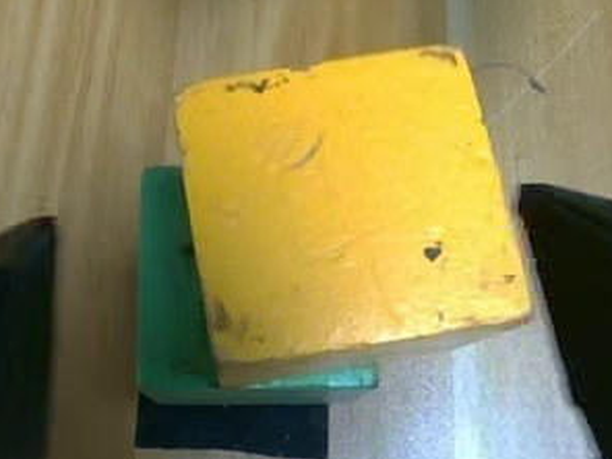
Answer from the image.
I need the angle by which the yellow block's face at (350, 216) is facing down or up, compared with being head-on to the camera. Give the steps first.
Normal (right, down, forward): x=0.06, y=-0.25, z=-0.97
Result: 16° up

